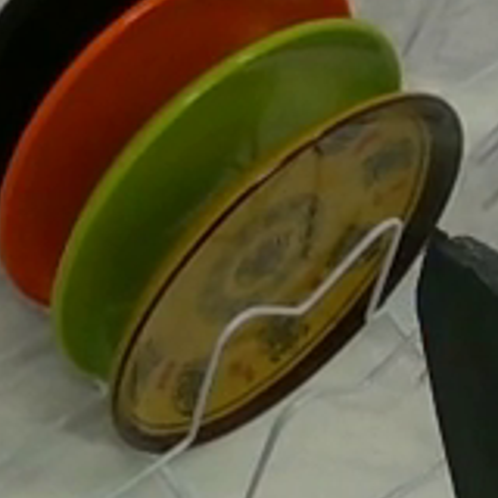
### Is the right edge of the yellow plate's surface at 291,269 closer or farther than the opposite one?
Farther.

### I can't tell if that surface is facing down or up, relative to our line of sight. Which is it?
Down.

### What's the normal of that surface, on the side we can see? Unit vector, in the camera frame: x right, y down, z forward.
x=0.63, y=0.63, z=-0.45

